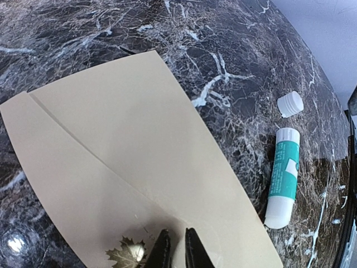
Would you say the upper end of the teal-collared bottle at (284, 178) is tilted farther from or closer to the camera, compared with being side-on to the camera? Farther from the camera
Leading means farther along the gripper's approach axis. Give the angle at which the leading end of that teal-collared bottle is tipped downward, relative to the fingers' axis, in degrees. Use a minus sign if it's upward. -40
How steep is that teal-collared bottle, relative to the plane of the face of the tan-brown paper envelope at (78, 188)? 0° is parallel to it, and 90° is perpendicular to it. 0°
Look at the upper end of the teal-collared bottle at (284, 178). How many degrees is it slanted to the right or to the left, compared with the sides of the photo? 6° to the right
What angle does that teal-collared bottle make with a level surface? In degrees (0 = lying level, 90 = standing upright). 1°
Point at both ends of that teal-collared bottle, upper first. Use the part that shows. (286, 127) and (276, 229)
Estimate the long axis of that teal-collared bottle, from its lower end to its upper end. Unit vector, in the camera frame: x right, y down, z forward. x=0.28, y=-0.86, z=0.43
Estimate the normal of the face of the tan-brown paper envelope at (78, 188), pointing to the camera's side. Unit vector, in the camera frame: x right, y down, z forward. x=0.44, y=-0.28, z=-0.85
